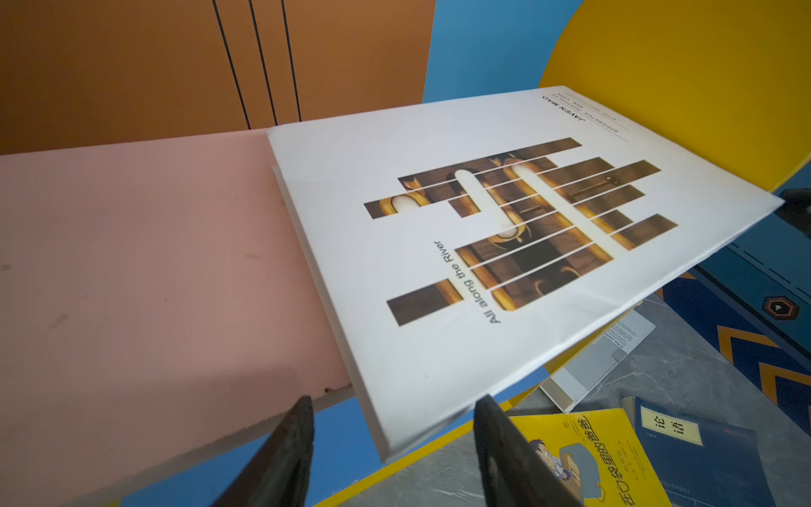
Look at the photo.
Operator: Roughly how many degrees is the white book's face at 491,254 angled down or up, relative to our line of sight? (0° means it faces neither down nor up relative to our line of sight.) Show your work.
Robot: Normal (right, down, forward): (0.12, -0.65, -0.75)
Result: 44° up
